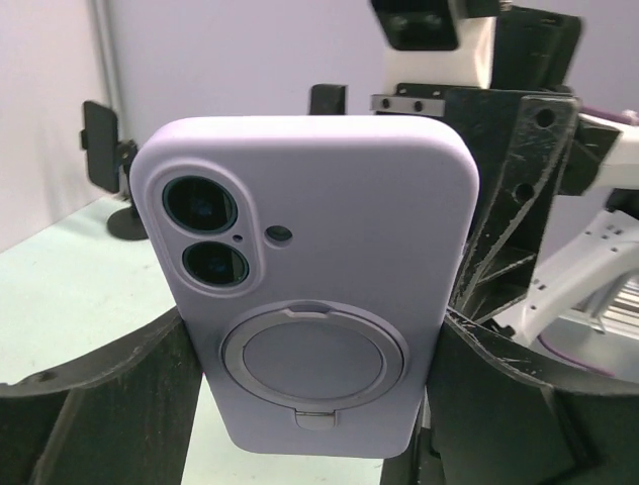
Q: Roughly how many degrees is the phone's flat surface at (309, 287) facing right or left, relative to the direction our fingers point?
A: left by 3 degrees
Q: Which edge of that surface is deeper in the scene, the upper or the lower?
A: lower
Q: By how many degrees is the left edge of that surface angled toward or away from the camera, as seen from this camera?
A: away by 5 degrees
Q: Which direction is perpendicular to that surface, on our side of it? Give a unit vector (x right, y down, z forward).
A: x=-0.05, y=0.61, z=-0.79
